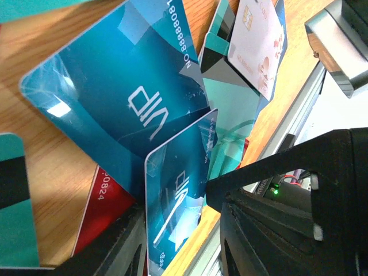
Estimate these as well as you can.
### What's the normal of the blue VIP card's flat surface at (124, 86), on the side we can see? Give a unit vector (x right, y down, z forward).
(0.76, 0.29, -0.57)

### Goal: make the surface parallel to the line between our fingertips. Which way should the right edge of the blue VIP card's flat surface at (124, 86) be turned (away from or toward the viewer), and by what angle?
Turn it 50° toward the viewer

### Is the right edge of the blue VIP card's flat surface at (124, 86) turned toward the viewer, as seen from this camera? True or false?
False

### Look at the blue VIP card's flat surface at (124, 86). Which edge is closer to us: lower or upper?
The upper edge

